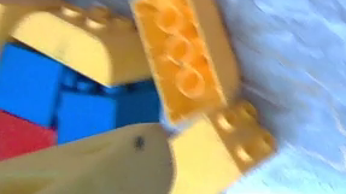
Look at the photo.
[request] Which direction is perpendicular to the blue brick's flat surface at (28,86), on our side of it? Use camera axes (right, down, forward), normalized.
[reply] x=-0.61, y=0.15, z=-0.78
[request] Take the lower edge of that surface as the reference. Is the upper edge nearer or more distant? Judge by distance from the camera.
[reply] nearer
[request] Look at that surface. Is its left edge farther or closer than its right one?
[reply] farther
